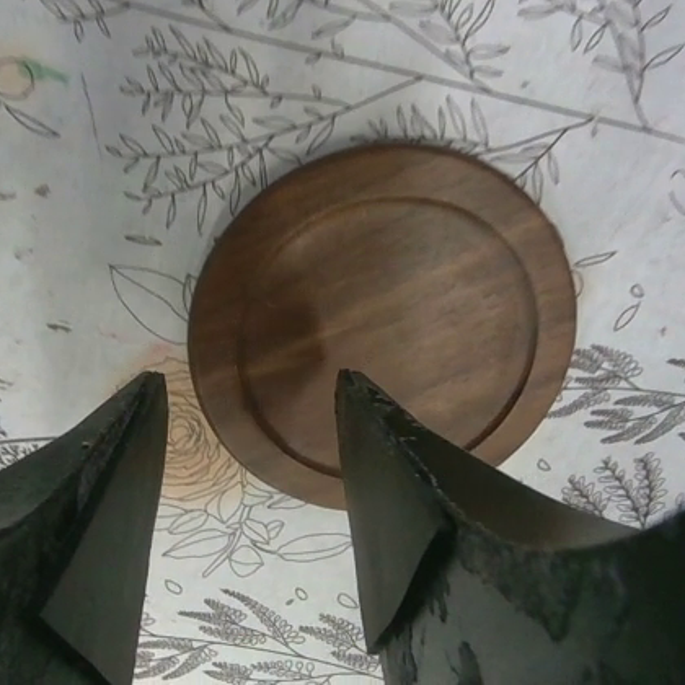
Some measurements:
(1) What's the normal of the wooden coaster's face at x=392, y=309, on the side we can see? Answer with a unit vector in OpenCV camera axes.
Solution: x=0.18, y=0.37, z=-0.91
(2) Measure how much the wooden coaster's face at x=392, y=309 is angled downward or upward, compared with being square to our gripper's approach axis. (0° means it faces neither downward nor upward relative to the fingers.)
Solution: Upward by 32 degrees
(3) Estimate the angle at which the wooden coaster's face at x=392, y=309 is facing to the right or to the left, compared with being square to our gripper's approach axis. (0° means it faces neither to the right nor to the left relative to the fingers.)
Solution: To the right by 5 degrees
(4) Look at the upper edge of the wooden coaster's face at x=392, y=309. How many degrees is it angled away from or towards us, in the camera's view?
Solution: Towards us by 19 degrees
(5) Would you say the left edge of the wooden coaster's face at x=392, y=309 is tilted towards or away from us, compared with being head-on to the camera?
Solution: Towards us
